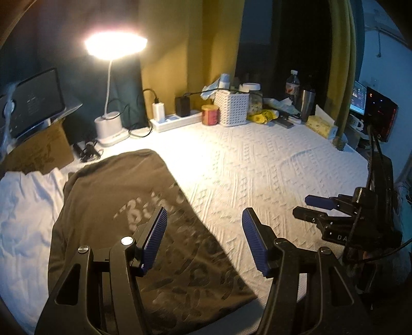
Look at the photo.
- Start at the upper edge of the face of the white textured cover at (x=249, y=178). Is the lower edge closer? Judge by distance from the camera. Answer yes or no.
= yes
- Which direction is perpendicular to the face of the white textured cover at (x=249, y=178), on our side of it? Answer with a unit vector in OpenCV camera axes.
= x=0.01, y=-0.78, z=-0.62
